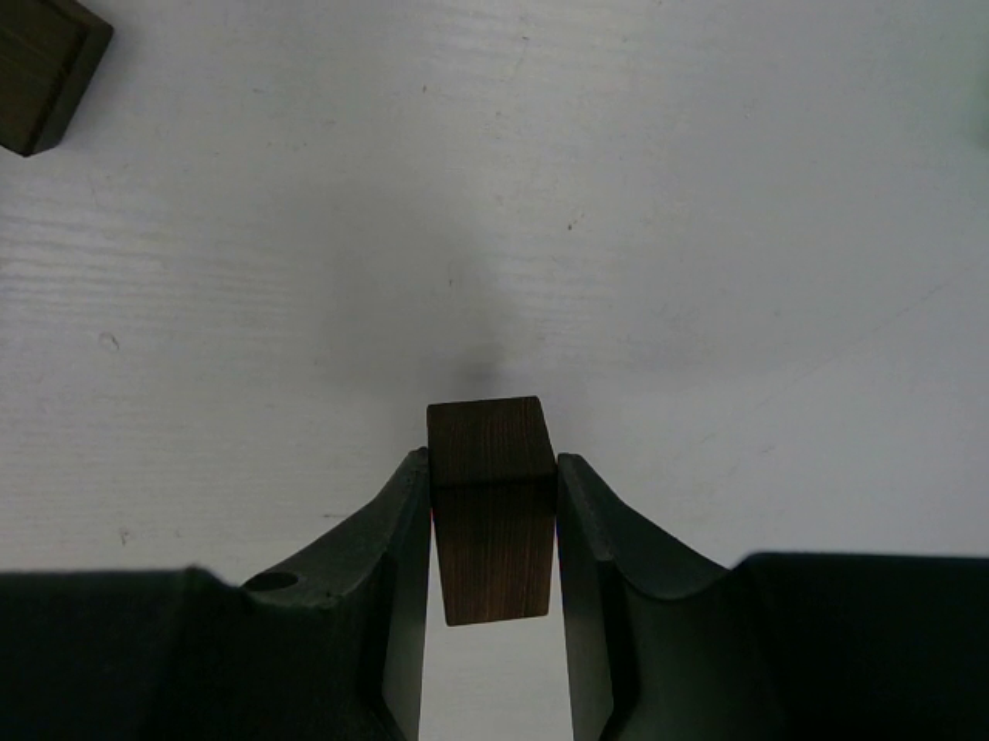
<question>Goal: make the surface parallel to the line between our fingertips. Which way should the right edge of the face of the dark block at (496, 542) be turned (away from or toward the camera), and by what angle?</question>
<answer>turn it toward the camera by 10°</answer>
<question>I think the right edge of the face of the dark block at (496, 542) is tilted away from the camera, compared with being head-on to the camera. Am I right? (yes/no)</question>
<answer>yes</answer>
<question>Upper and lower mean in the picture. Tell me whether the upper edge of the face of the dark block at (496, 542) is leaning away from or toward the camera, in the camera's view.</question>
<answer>toward the camera</answer>
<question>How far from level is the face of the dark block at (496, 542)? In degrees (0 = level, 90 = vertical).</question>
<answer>2°</answer>
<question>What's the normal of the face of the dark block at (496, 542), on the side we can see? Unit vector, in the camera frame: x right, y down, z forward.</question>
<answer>(0.15, 0.49, -0.86)</answer>
